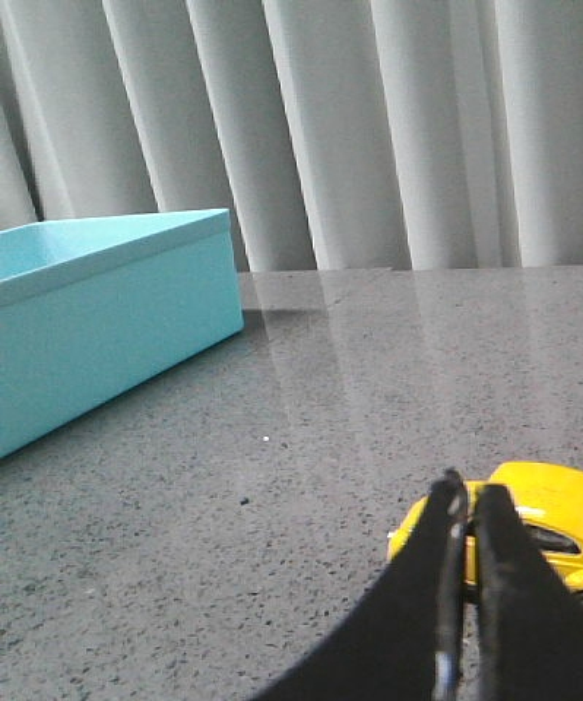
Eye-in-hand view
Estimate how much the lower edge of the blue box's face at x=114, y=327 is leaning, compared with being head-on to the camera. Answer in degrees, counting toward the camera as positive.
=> -6
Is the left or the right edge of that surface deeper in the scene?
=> right
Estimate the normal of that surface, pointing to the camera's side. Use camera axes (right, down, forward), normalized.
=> x=0.79, y=0.10, z=-0.60
